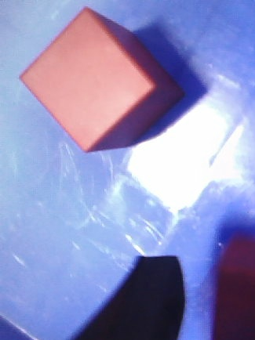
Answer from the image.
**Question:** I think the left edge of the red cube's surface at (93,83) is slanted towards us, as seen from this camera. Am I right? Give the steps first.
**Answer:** Normal (right, down, forward): [-0.31, 0.04, -0.95]
Result: No

